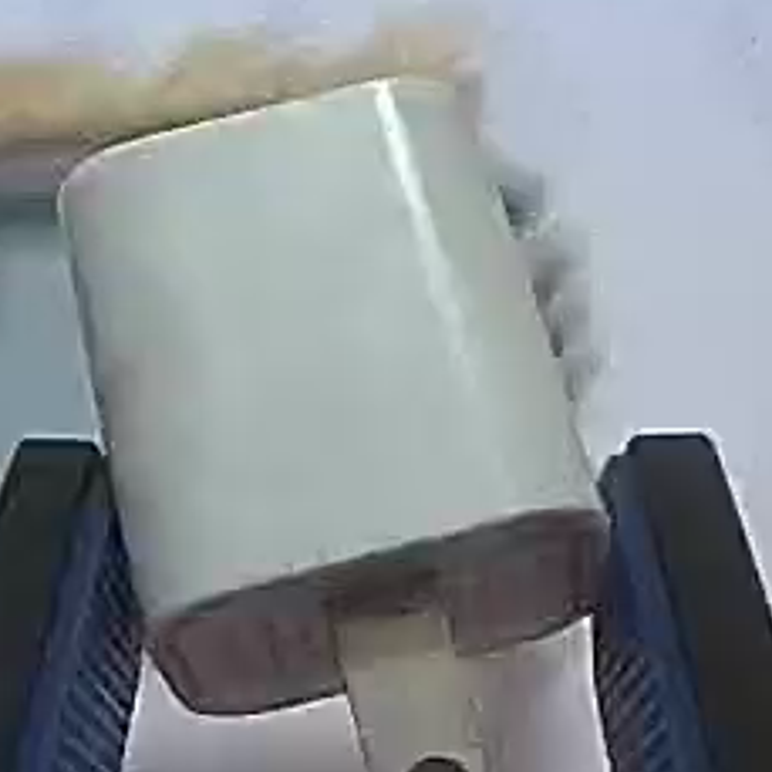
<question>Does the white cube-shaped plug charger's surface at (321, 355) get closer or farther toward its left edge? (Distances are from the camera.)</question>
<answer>farther</answer>
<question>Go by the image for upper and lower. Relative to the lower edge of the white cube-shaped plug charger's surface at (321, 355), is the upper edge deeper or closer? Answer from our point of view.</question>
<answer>deeper</answer>
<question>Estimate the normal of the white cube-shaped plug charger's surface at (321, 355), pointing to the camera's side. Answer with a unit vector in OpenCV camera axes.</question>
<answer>[-0.15, -0.38, -0.91]</answer>
